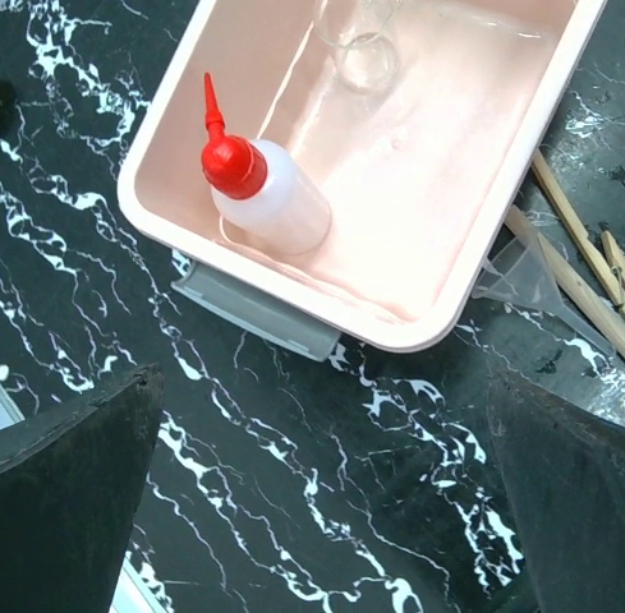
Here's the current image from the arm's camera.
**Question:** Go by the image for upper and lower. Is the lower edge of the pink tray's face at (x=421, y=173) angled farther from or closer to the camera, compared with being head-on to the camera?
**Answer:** closer

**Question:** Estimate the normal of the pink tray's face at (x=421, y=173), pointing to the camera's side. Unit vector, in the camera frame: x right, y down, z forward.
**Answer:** (-0.28, -0.13, -0.95)

